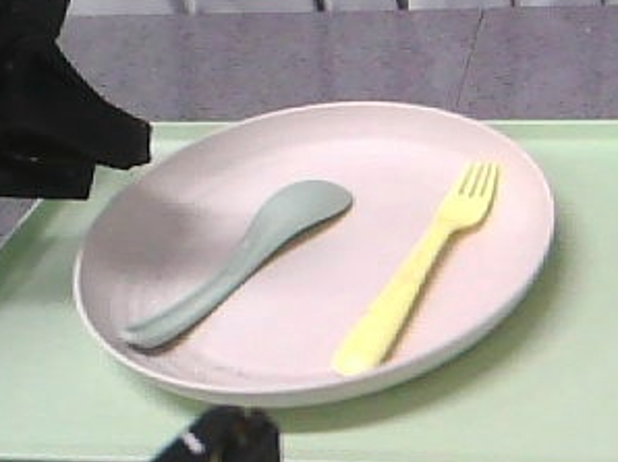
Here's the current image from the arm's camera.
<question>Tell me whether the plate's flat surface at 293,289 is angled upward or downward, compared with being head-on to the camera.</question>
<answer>Up</answer>
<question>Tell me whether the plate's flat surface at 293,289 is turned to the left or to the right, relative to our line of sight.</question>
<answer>Left</answer>
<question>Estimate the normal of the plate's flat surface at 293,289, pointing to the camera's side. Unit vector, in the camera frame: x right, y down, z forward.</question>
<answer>(-0.17, -0.79, -0.59)</answer>
